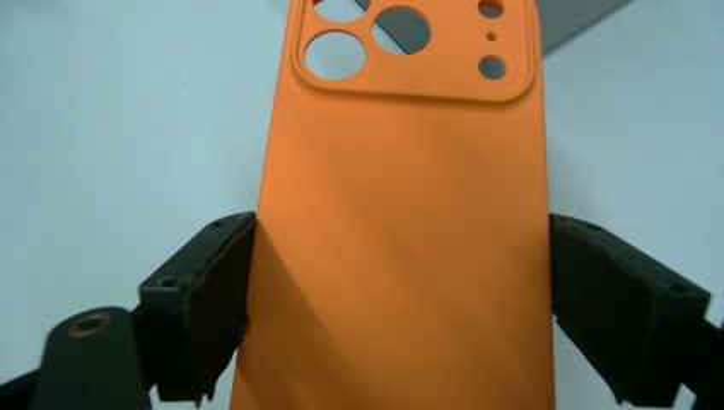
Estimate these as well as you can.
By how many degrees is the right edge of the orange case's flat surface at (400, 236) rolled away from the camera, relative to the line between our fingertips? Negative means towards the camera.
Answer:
-1
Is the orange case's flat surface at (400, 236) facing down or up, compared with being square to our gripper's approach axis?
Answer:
Up
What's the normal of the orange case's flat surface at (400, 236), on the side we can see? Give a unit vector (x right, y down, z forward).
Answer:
x=-0.02, y=-0.19, z=-0.98
